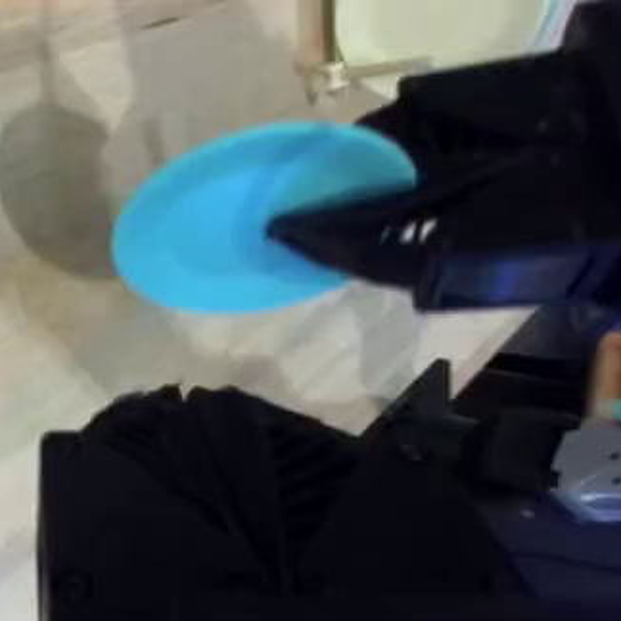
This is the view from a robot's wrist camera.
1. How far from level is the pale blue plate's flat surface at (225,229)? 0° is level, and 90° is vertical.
53 degrees
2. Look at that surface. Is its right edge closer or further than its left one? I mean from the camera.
further
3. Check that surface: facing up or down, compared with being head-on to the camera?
down
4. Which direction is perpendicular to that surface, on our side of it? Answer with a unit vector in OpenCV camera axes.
[0.23, 0.80, -0.55]
